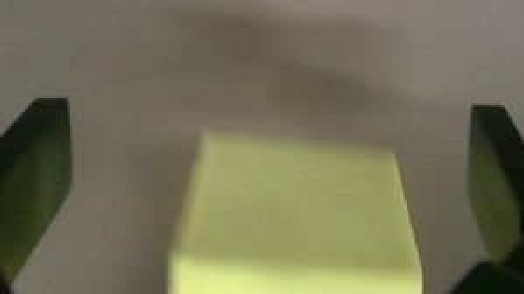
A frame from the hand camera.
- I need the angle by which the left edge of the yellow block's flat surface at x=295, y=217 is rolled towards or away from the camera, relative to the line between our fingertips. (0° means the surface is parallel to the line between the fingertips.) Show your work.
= Normal (right, down, forward): x=0.07, y=-0.84, z=-0.53
Line between the fingertips: x=1.00, y=0.00, z=-0.08
Result: towards the camera by 6 degrees
